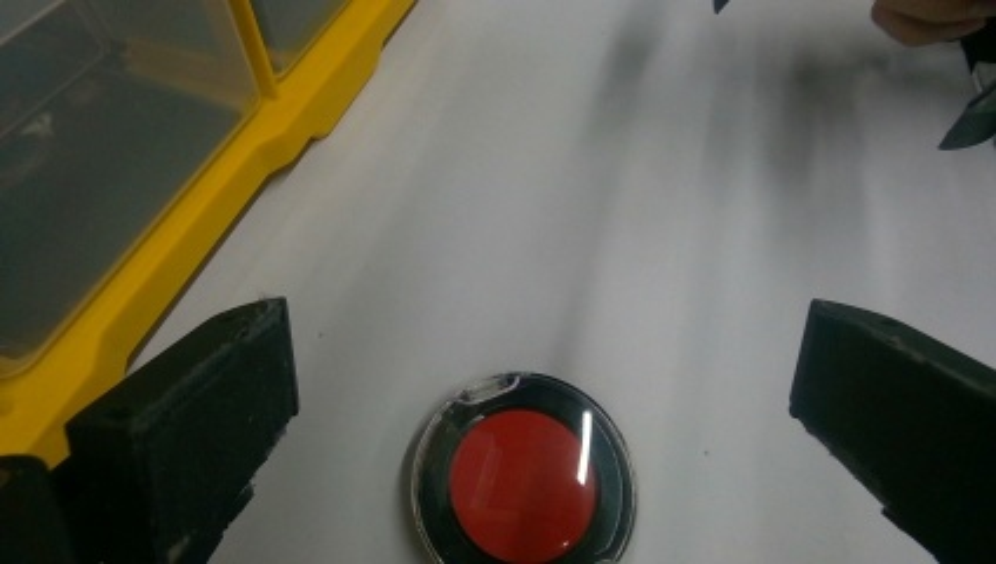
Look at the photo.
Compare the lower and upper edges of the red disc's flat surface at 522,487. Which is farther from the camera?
Upper.
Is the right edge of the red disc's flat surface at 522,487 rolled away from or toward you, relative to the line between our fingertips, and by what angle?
Away by 6 degrees.
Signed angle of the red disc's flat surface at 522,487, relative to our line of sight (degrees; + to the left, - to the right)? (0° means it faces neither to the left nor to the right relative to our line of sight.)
-9
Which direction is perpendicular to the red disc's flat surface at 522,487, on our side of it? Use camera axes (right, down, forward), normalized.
(0.11, -0.51, -0.85)
